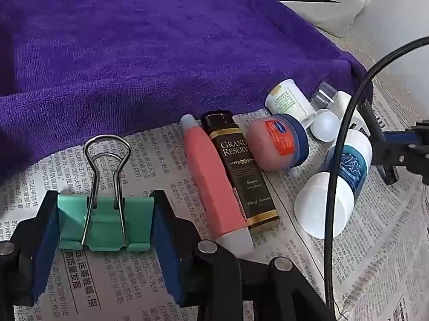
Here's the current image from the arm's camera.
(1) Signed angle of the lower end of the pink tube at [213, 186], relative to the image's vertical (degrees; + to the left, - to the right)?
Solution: -20
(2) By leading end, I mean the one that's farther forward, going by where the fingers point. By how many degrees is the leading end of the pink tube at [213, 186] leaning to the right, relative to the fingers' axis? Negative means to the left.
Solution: -10
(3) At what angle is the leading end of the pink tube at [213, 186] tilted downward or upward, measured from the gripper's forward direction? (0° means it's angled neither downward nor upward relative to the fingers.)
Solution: upward by 36 deg
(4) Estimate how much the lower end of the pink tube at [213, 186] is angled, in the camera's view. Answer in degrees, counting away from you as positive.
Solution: -21
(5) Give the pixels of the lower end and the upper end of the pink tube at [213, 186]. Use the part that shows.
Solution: [237, 259] and [184, 115]
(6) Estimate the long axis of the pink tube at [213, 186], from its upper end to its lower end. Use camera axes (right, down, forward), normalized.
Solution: (0.37, 0.83, -0.42)
